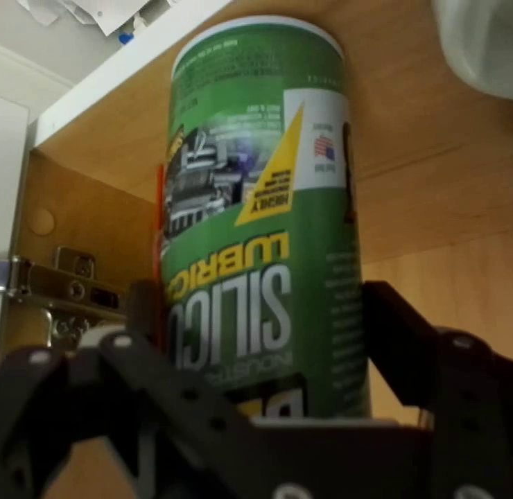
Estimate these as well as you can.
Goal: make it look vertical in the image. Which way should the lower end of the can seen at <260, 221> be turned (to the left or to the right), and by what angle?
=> turn it to the left by 4 degrees
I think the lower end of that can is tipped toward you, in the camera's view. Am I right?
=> yes
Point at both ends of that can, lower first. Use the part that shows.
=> <274, 419> and <247, 17>
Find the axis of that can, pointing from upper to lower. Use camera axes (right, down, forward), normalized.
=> (0.06, 0.95, -0.30)
